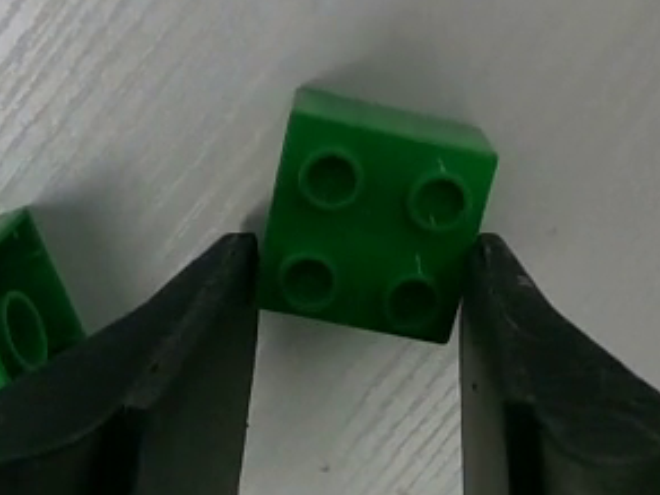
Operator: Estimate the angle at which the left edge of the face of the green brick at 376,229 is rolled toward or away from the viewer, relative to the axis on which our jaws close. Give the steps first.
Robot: Normal (right, down, forward): [-0.02, 0.35, -0.94]
Line between the fingertips: [1.00, 0.01, -0.06]
Result: toward by 3 degrees
